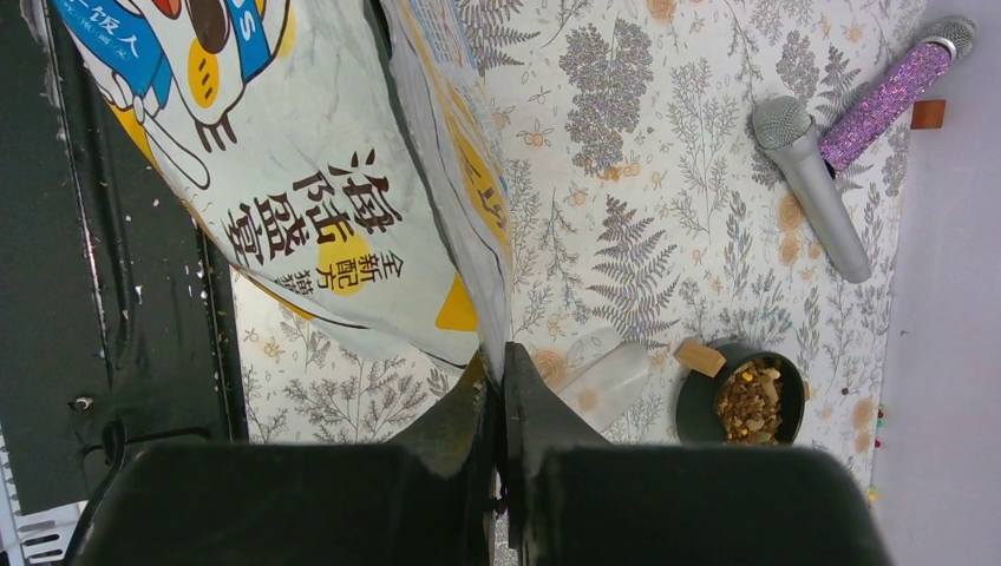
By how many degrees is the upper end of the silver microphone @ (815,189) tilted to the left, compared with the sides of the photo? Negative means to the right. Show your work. Ends: upper (771,97); lower (860,282)
Result: 26
